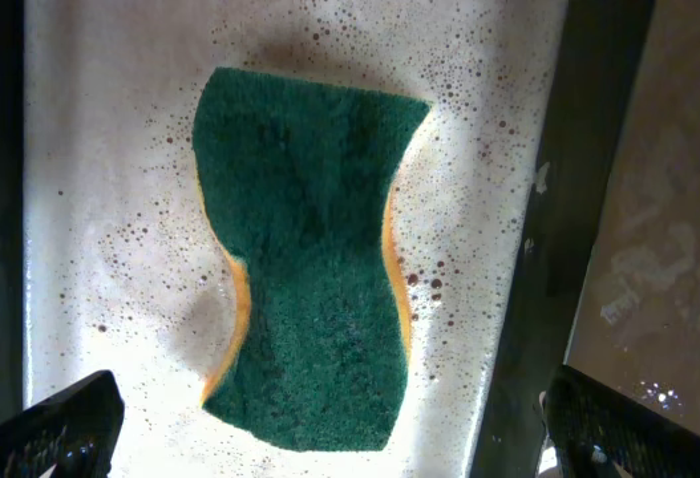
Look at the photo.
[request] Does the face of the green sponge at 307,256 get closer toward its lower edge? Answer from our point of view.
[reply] No
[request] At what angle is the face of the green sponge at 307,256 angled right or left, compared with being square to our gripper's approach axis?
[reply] Right by 4°
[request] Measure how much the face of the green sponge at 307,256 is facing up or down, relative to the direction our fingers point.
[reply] Up by 14°
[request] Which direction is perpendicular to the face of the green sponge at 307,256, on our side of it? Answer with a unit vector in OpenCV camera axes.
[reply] [0.10, 0.20, -0.97]
